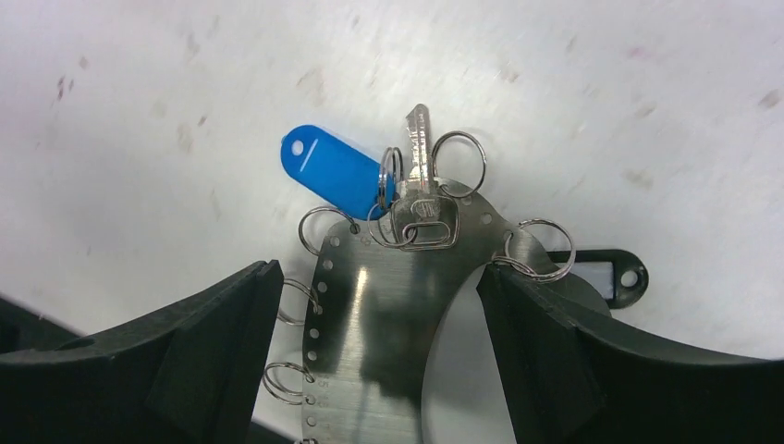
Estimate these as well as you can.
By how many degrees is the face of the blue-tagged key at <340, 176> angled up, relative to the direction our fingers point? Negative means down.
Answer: 44
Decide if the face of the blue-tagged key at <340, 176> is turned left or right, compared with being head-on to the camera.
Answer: Left.
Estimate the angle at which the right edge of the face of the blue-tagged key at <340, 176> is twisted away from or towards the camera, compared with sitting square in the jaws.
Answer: 11 degrees towards the camera.
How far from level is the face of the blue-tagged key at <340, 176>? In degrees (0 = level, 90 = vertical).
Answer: 3 degrees.
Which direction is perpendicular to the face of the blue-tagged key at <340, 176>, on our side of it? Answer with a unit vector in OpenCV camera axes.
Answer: (-0.19, 0.10, -0.98)
